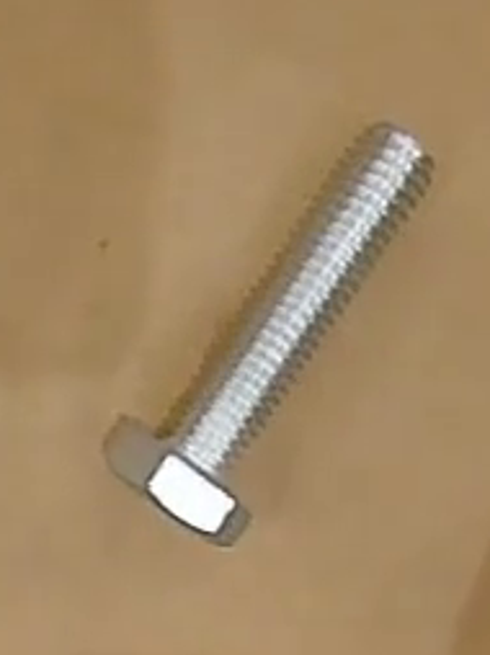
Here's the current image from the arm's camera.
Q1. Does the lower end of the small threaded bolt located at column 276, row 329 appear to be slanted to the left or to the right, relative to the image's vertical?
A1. To the left.

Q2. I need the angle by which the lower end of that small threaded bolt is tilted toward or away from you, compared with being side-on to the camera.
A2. Toward me by 8 degrees.

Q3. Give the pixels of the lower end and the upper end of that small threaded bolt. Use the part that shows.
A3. column 156, row 505 and column 411, row 134

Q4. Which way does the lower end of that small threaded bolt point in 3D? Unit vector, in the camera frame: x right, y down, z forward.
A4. (-0.59, 0.80, -0.12)

